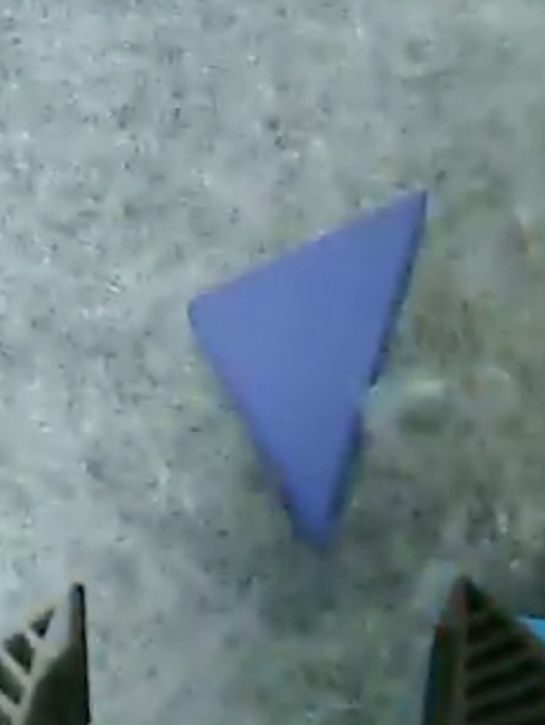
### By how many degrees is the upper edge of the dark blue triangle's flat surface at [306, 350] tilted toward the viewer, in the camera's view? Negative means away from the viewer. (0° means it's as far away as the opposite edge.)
-21

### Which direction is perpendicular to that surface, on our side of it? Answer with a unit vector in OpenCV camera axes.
x=-0.01, y=-0.35, z=-0.94

